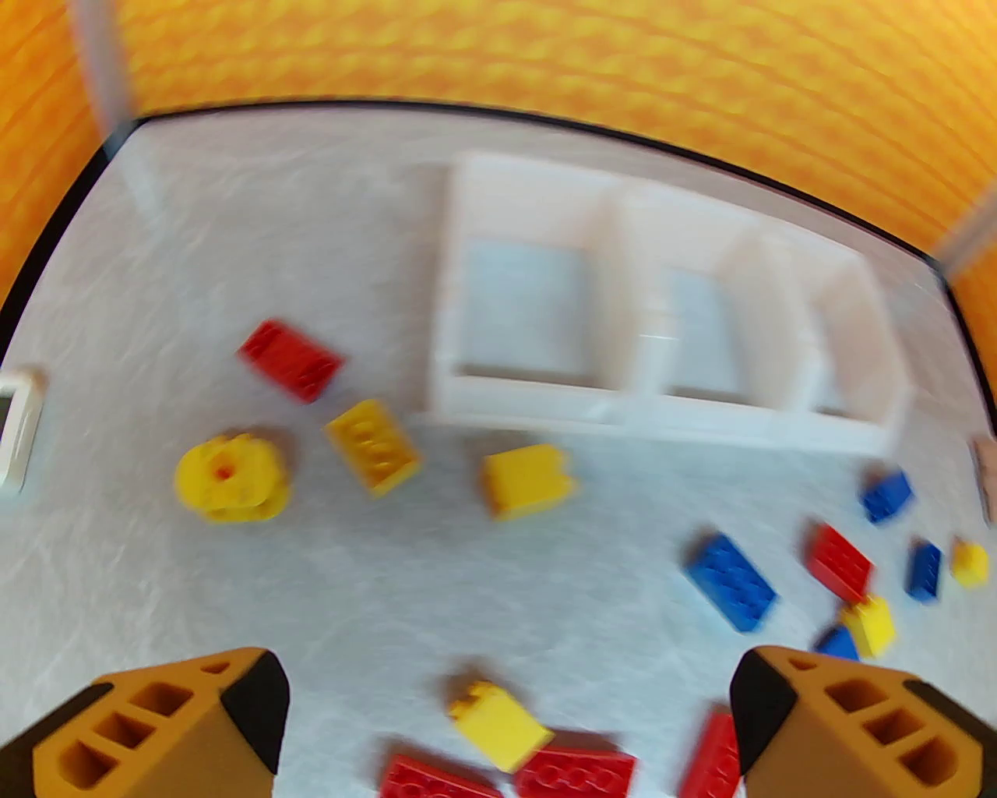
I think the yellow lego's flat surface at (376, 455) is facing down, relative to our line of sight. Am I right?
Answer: Nope.
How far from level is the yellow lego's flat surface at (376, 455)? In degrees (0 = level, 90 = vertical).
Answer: 1 degree.
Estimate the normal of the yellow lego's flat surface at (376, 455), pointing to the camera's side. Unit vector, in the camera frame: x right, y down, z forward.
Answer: x=0.15, y=-0.42, z=-0.89
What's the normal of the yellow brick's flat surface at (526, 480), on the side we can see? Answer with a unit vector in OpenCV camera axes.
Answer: x=0.16, y=-0.42, z=-0.89
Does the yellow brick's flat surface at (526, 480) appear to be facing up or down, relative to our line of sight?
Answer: Up.
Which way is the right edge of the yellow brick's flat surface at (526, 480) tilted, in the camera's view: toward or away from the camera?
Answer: Away.
